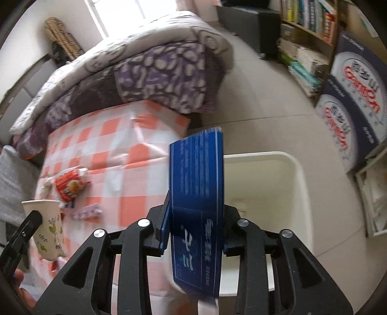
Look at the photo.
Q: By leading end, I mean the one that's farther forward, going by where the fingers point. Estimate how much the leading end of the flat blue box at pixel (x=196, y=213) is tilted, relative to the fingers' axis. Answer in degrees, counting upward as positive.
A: 67
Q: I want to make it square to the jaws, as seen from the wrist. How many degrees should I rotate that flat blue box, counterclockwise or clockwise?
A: 0°
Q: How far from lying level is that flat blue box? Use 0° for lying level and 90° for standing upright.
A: 19°
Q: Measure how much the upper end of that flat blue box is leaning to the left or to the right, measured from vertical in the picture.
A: 0°
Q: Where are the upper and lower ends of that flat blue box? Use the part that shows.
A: (x=196, y=127) and (x=195, y=297)
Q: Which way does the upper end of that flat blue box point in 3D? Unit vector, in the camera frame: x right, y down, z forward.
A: (0.01, -0.99, 0.15)
